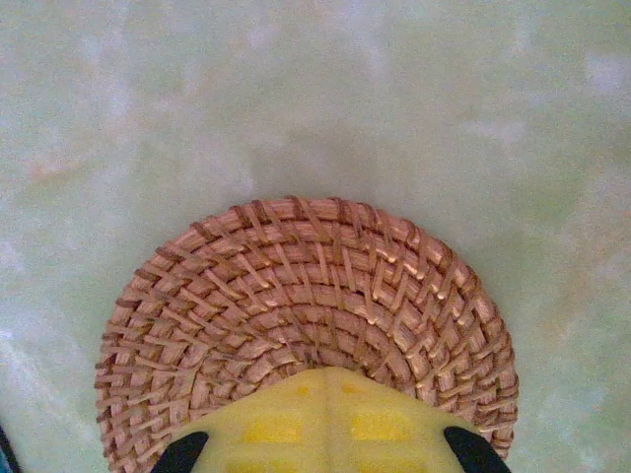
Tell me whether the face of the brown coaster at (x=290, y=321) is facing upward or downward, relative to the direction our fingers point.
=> up
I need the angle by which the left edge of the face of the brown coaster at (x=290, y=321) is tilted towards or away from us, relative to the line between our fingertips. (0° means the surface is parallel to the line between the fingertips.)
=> away by 2 degrees
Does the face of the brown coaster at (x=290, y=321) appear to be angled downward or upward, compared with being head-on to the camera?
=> down
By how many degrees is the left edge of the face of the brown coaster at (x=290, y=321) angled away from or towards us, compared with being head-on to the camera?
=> away by 7 degrees
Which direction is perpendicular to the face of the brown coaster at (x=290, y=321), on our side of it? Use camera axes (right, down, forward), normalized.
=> x=-0.05, y=0.08, z=-1.00
